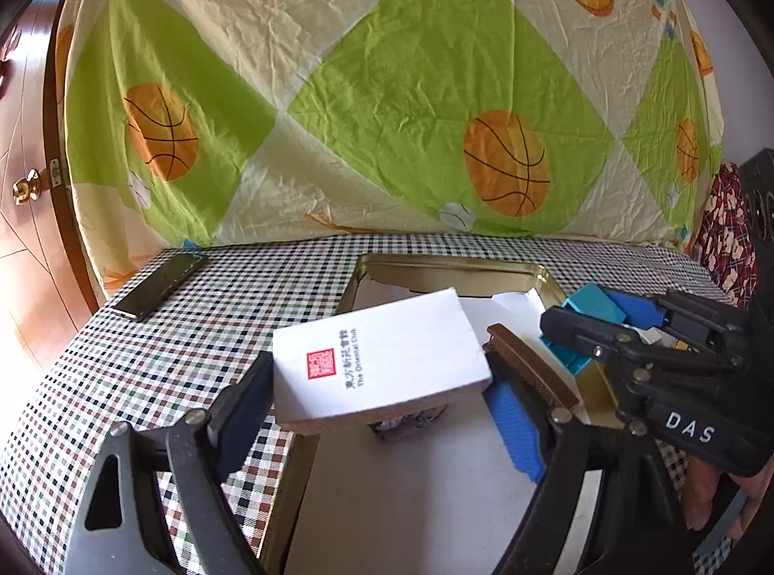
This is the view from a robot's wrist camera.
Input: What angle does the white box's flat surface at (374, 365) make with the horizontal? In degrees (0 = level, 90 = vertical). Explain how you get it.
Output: Normal (right, down, forward): x=-0.15, y=-0.57, z=-0.81
Up: x=0.02, y=-0.85, z=-0.52
Result: 26 degrees
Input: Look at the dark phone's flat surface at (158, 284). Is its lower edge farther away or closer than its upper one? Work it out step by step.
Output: Normal (right, down, forward): x=0.02, y=-0.83, z=-0.55
Result: Closer
